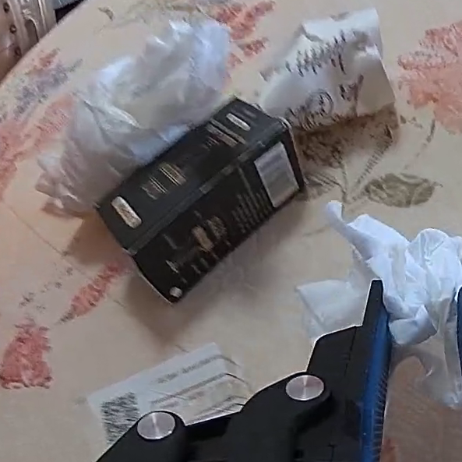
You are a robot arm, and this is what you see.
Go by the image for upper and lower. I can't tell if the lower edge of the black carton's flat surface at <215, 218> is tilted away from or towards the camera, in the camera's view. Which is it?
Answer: Away
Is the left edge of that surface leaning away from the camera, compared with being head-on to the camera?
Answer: No
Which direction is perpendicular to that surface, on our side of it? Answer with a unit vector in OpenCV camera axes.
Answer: [0.55, 0.48, -0.68]
